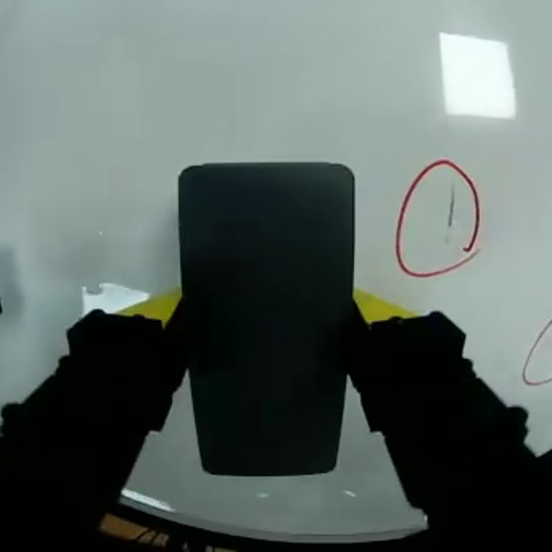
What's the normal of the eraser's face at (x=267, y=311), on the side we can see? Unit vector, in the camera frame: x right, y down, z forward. (0.02, 0.25, -0.97)
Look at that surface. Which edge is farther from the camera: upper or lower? Lower.
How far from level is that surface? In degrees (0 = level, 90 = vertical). 8°.
